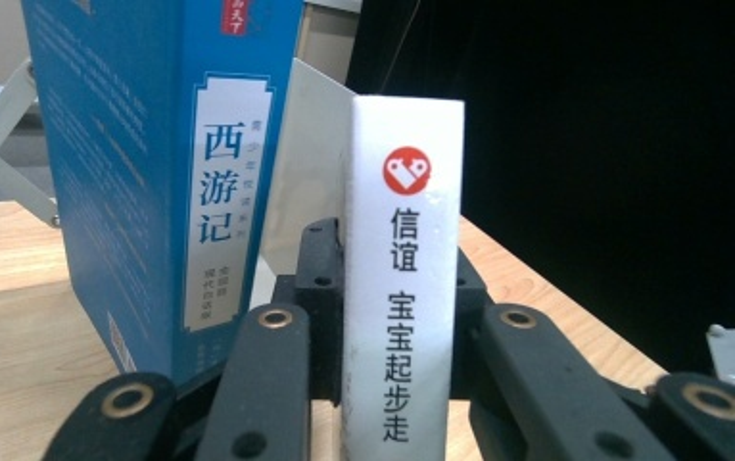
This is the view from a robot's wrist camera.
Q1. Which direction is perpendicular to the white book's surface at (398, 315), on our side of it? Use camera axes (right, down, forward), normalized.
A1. (0.06, 0.20, -0.98)

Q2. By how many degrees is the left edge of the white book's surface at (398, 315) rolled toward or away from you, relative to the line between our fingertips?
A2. Away by 2°.

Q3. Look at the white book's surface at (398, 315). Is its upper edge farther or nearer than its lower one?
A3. Nearer.

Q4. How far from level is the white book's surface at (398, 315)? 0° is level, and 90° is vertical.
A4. 69°.

